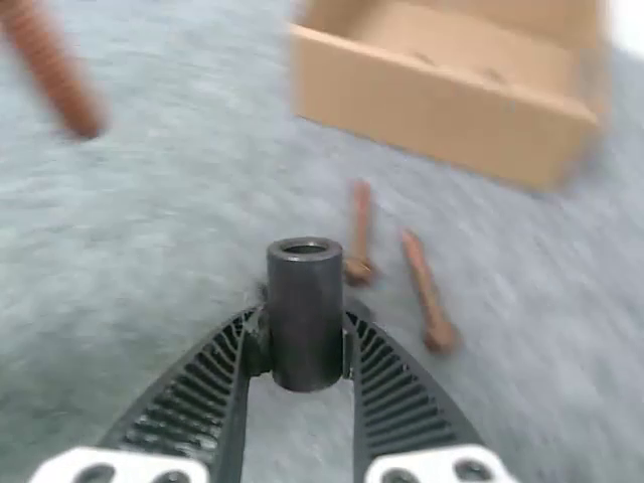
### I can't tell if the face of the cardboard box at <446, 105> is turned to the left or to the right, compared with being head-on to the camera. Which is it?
To the left

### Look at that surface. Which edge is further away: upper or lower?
The lower edge

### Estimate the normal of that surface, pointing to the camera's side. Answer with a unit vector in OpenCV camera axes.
[-0.39, 0.77, -0.50]

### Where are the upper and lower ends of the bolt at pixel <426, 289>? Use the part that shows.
<407, 229> and <446, 352>

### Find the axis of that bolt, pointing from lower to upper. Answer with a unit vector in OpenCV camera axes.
[-0.12, -0.78, 0.61]

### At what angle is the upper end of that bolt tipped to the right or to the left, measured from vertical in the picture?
17 deg to the left

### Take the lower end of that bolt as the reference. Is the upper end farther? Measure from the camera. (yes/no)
Yes

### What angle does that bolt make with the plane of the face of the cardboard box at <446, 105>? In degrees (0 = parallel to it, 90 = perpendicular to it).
59 deg

